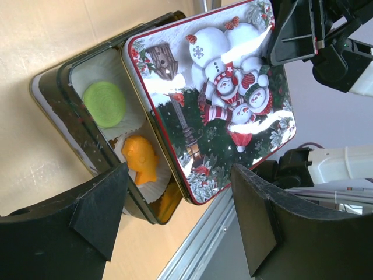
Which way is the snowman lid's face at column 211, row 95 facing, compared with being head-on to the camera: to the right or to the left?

Right

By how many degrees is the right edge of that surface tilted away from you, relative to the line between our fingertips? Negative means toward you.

27

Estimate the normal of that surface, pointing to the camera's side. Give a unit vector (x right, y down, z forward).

x=0.45, y=0.11, z=-0.89

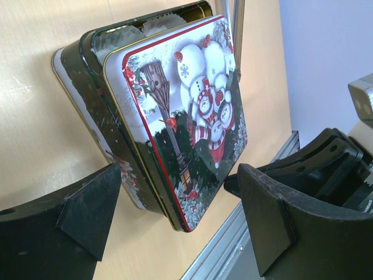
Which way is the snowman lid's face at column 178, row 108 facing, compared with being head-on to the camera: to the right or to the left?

Right

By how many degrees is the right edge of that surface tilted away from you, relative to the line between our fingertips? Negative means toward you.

54

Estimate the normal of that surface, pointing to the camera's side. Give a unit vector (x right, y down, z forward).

x=0.80, y=0.02, z=-0.60

